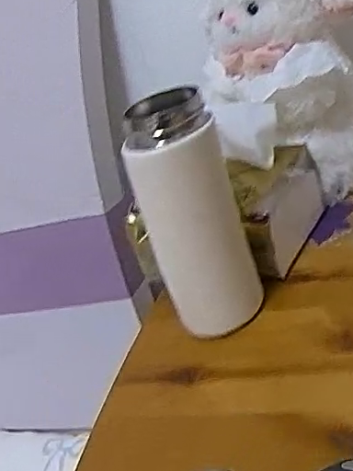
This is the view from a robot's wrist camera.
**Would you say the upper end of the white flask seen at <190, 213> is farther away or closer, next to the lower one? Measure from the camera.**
closer

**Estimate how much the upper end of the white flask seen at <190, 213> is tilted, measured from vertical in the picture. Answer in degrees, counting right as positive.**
-16

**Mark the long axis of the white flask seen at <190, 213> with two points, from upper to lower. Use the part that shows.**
<160, 92> and <230, 332>

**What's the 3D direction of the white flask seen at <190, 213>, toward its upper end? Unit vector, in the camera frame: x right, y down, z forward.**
(-0.31, -0.85, -0.42)

